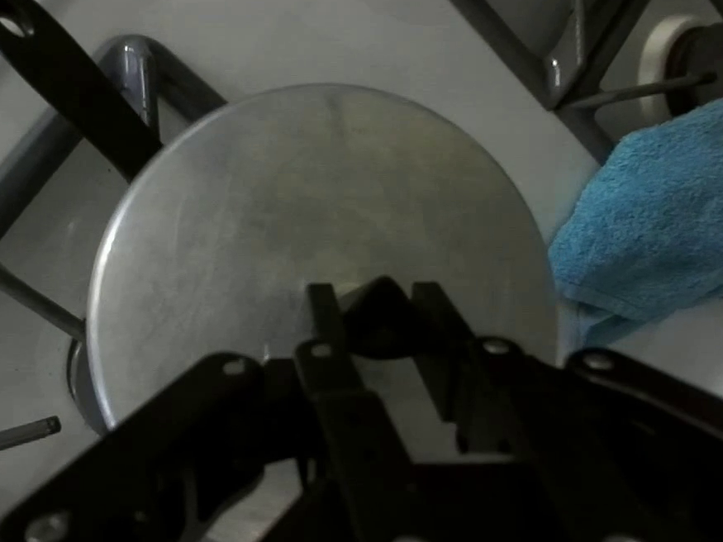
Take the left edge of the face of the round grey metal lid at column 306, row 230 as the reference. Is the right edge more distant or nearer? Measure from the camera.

More distant.

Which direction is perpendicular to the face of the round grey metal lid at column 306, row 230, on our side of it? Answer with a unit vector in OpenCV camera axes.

[0.38, -0.06, -0.92]

